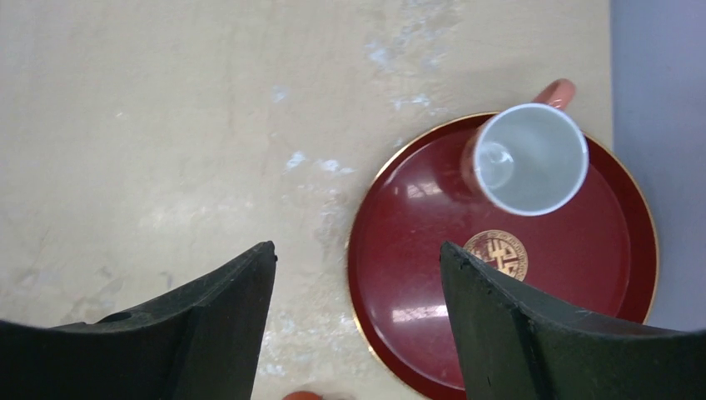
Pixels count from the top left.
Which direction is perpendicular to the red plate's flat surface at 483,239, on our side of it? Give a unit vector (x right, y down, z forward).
(-0.05, 0.07, -1.00)
